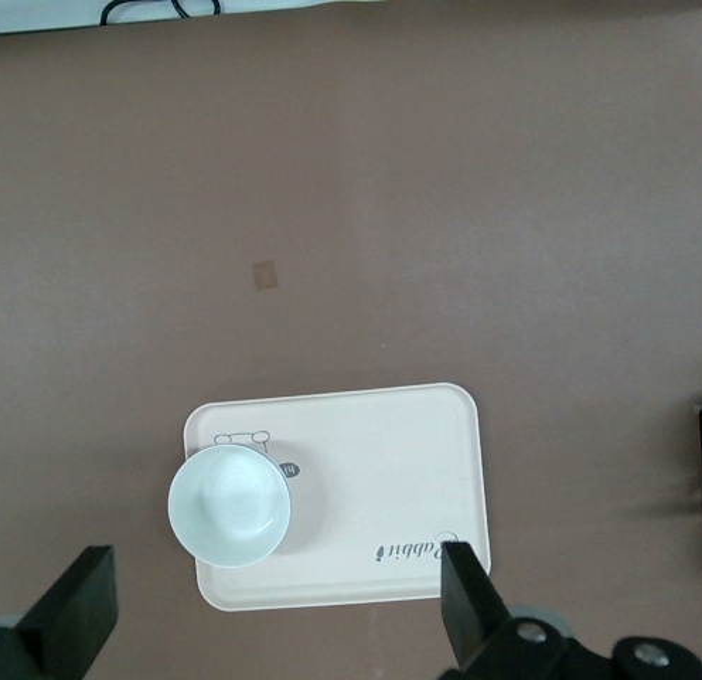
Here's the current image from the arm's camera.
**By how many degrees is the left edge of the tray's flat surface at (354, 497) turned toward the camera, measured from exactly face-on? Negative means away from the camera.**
0

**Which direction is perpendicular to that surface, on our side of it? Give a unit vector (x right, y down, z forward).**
[0.00, -0.02, -1.00]

